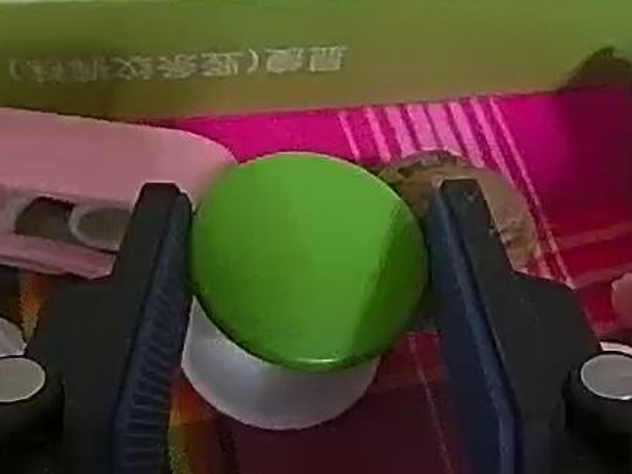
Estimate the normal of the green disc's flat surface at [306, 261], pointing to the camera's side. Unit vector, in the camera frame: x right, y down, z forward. [0.03, -0.43, -0.90]
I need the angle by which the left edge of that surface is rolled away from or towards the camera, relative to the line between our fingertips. 0°
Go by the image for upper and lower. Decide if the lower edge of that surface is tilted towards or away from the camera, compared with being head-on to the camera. towards the camera
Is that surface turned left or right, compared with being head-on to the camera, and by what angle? right by 1°
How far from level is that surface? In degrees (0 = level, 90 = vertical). 7°
